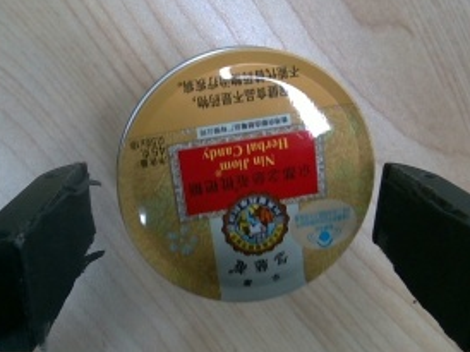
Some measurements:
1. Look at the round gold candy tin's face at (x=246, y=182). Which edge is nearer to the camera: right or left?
The left edge.
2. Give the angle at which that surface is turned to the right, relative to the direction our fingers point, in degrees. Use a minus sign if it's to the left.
5
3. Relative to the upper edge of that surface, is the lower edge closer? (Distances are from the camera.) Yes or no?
No.
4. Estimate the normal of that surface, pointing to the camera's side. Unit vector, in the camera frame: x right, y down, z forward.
(0.17, 0.22, -0.96)
